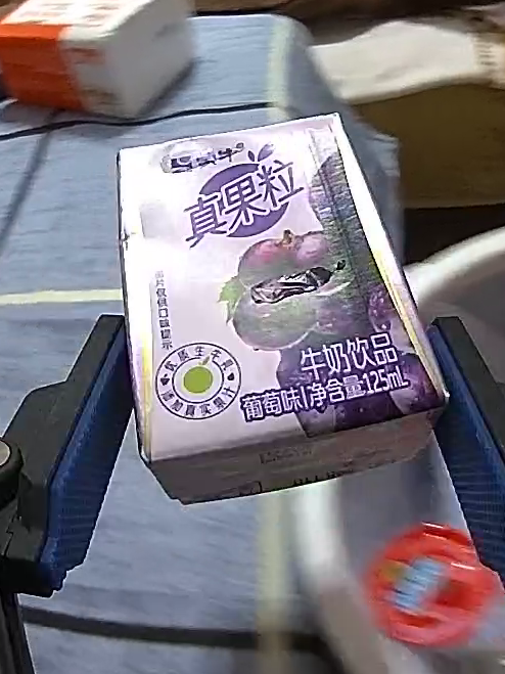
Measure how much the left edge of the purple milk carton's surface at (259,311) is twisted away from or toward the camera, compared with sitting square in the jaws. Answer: Away by 4 deg
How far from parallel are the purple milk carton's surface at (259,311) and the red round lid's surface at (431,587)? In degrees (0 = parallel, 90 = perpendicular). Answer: 14 deg
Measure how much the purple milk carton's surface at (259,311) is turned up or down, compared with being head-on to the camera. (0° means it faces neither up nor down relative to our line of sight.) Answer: Up by 30 deg
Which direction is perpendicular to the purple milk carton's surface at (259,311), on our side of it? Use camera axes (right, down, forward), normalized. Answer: [-0.09, -0.47, -0.88]
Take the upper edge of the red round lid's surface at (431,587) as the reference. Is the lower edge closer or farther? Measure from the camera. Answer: Closer
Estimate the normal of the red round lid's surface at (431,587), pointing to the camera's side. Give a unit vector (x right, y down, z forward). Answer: [-0.31, -0.54, -0.78]
